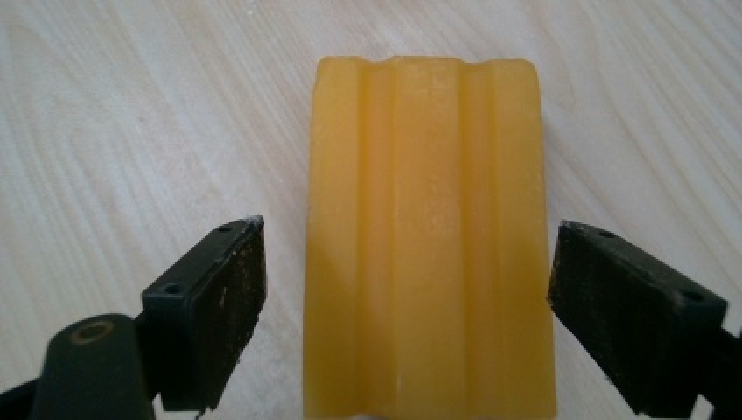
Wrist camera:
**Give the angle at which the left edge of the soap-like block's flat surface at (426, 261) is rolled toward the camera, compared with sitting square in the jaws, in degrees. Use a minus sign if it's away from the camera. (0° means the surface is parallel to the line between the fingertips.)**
1

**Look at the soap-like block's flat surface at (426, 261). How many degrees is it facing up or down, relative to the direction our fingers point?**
Up by 26°

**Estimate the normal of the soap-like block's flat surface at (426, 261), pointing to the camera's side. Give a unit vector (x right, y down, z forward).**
(0.03, -0.14, -0.99)

